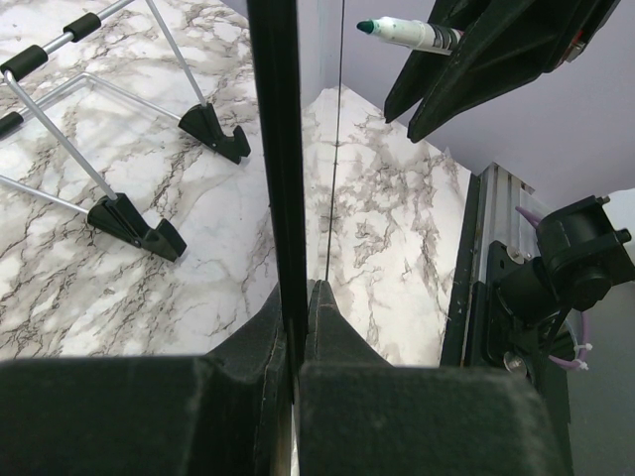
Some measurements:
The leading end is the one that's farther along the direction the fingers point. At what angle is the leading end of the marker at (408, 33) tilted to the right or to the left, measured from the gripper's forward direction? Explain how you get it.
Ends: right (460, 43); left (357, 24)
Axis, left to right (right, down, forward): x=0.69, y=-0.26, z=0.67
Fingers: x=0.00, y=-0.76, z=0.65
Result: 47° right

